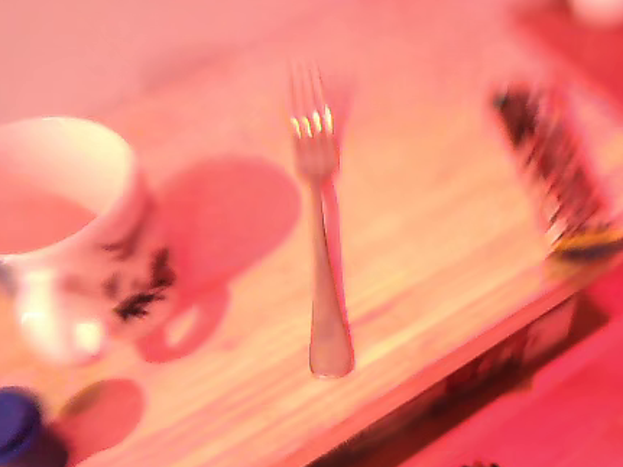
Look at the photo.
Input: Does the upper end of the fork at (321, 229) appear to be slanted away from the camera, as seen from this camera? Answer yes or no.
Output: Yes.
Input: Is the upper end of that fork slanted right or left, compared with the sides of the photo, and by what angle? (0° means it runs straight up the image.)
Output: 4° left.
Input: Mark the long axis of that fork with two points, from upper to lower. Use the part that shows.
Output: (309, 67) and (332, 377)
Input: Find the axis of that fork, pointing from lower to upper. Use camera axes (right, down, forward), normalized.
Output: x=-0.03, y=-0.75, z=0.66
